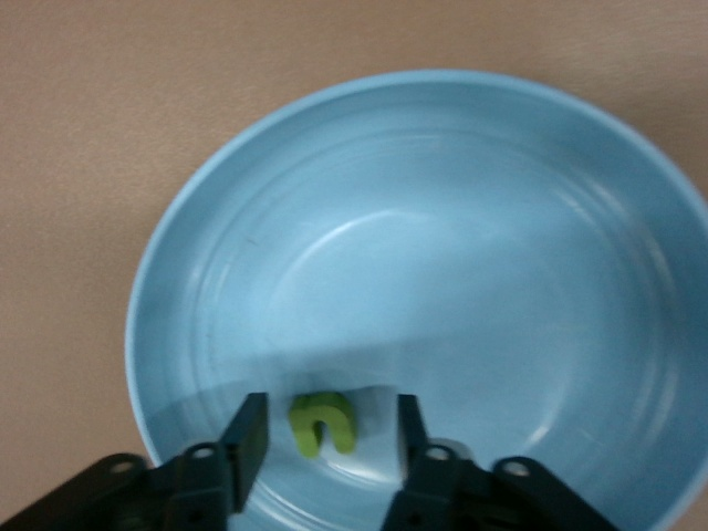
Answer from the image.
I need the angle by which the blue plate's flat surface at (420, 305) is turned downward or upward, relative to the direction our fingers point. Downward by 11 degrees
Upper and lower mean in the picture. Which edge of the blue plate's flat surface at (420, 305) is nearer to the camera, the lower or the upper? The upper edge
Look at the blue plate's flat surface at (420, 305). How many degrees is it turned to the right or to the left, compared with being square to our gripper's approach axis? To the left by 3 degrees
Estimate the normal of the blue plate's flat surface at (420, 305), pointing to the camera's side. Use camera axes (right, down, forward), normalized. [-0.05, 0.26, -0.96]
